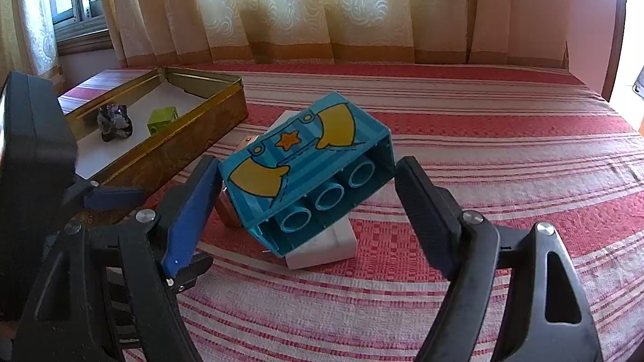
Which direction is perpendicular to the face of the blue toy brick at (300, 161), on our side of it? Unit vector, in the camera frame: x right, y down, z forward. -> [-0.24, -0.52, -0.82]
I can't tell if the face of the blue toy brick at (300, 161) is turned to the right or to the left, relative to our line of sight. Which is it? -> left
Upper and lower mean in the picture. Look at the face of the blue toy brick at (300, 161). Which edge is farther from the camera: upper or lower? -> upper
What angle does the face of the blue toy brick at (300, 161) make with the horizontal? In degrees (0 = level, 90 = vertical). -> 18°
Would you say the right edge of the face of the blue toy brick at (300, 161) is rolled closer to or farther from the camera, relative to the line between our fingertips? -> closer
